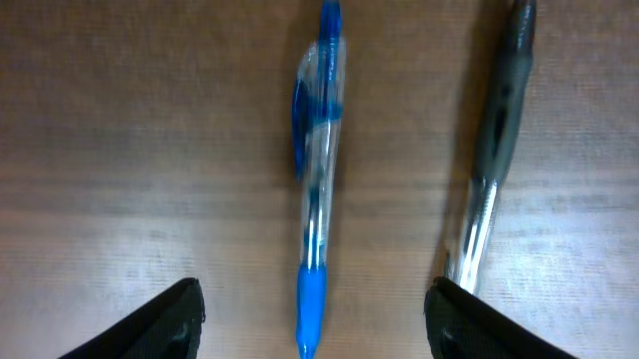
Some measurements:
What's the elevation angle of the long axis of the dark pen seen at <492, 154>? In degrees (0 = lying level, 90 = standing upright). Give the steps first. Ends: lower <461, 289>; upper <526, 0>
Axis, upper to lower (right, down, forward): (0.02, 0.90, 0.44)
Up: (-0.02, 0.38, -0.92)
Result: 4°.
